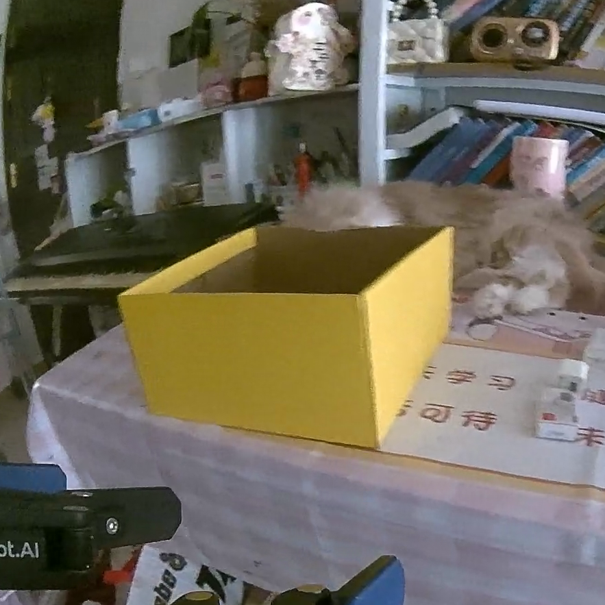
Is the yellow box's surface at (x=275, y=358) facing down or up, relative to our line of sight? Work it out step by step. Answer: Normal (right, down, forward): (-0.48, 0.35, -0.80)
Result: down
